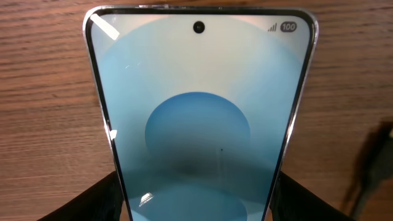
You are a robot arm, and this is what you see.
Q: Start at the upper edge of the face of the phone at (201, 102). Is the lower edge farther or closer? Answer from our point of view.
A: Farther.
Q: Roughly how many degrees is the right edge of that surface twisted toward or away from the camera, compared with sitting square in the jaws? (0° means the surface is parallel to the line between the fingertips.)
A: 0°.
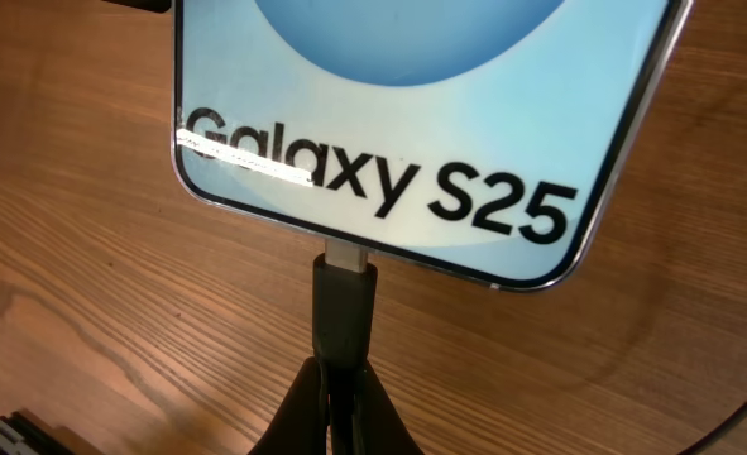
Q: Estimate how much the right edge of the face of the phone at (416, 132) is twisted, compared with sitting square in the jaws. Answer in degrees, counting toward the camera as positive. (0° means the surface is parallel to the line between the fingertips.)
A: 20
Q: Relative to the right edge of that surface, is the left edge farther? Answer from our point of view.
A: Yes.
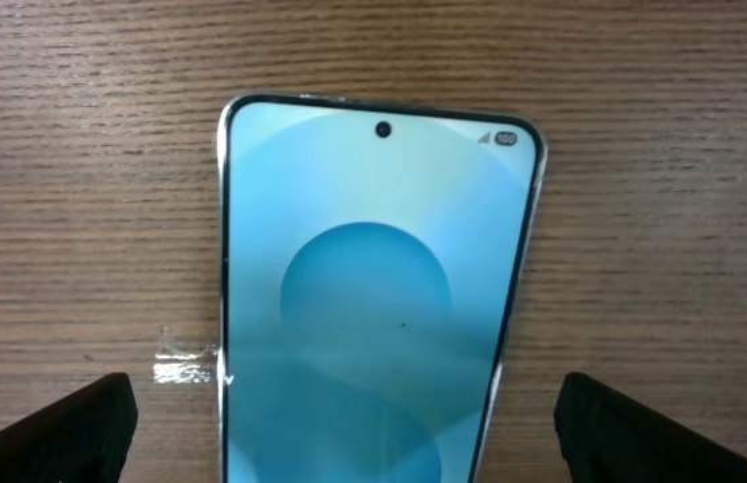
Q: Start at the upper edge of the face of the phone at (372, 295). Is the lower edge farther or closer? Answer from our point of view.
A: Farther.
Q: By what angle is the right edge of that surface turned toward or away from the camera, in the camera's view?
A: 4° away.
